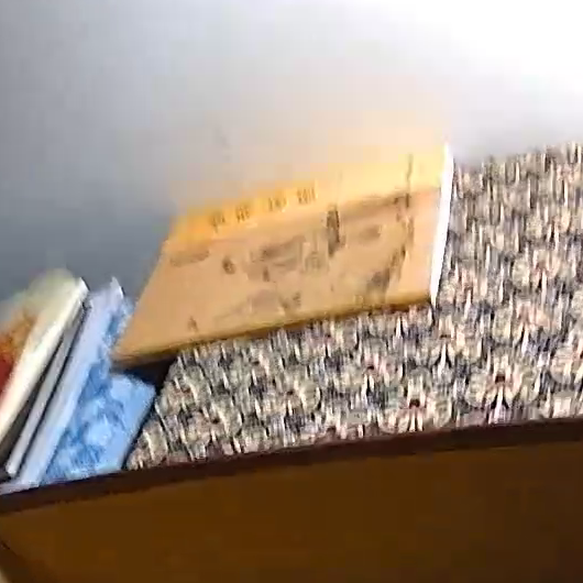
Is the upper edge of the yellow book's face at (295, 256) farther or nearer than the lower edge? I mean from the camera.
farther
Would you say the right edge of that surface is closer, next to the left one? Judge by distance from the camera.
yes
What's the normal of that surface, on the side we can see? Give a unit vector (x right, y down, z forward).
x=-0.43, y=-0.73, z=-0.53
